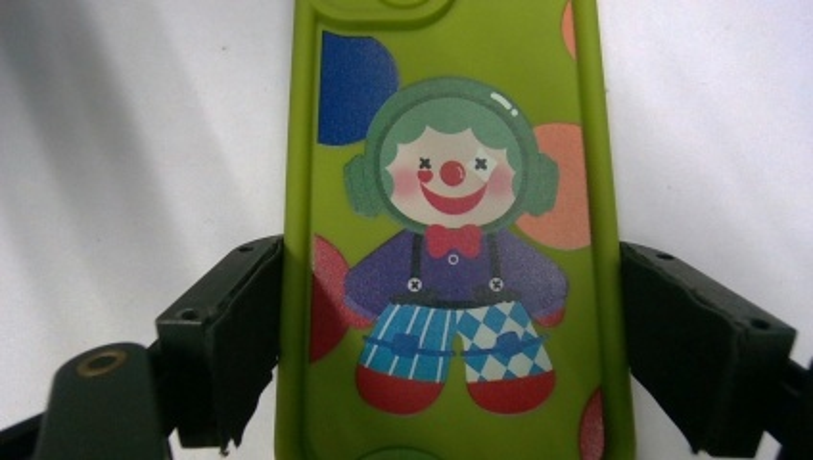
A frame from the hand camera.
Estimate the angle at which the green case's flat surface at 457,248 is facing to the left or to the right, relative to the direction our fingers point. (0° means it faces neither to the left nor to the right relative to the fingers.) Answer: To the left by 1 degree.
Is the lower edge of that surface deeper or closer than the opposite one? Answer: Closer.
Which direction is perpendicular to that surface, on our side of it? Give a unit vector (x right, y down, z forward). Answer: (-0.01, -0.19, -0.98)
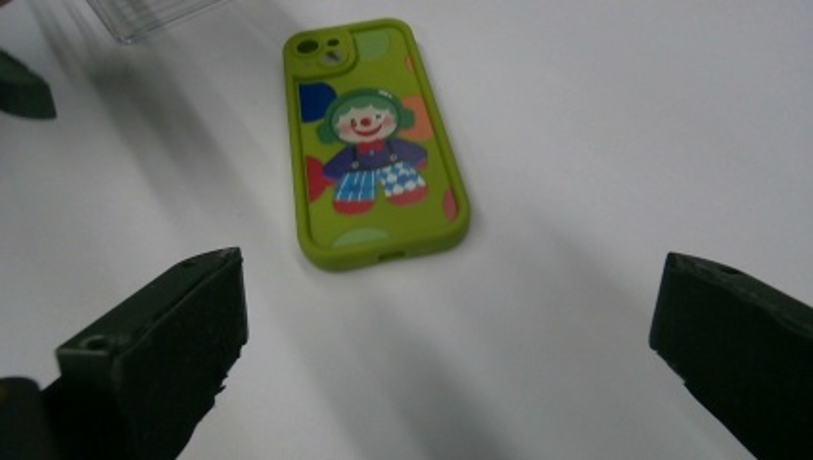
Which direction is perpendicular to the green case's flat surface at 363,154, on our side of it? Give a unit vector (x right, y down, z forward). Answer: (-0.06, -0.48, -0.87)
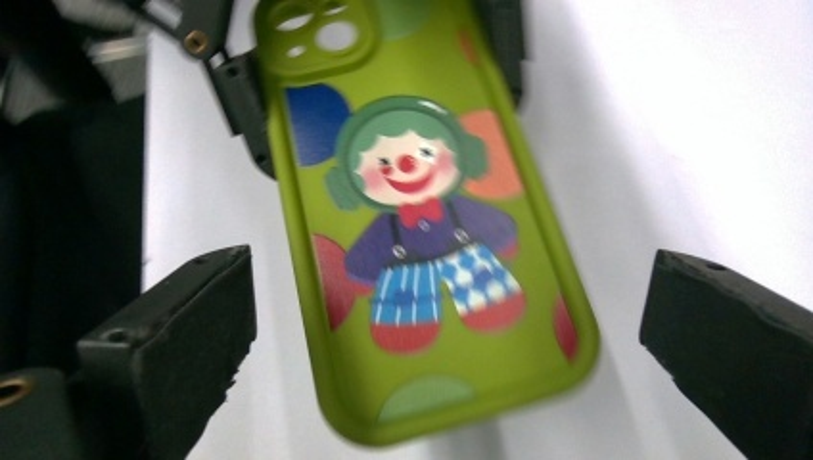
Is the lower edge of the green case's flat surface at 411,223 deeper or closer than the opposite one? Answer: Closer.
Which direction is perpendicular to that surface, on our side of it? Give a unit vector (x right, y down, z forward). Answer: (0.00, -0.30, -0.95)
